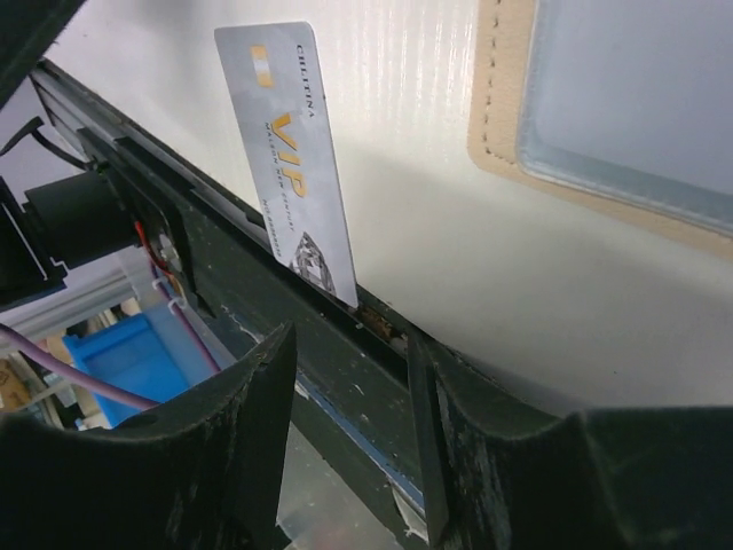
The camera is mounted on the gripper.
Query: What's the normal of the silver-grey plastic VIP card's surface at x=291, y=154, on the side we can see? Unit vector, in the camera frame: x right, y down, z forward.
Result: [-0.75, 0.43, -0.50]
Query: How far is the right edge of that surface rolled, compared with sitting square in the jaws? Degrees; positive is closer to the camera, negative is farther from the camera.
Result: 49
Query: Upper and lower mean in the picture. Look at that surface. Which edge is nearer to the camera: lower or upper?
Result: Upper
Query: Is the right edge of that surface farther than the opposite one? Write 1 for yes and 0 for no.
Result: 0
